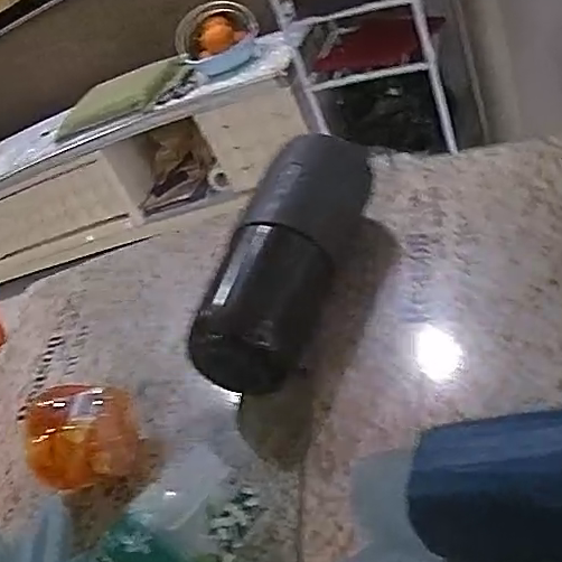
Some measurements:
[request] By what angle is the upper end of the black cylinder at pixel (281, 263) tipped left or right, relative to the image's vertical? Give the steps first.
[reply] Ends: upper (335, 136); lower (234, 391)
Result: 22 deg right
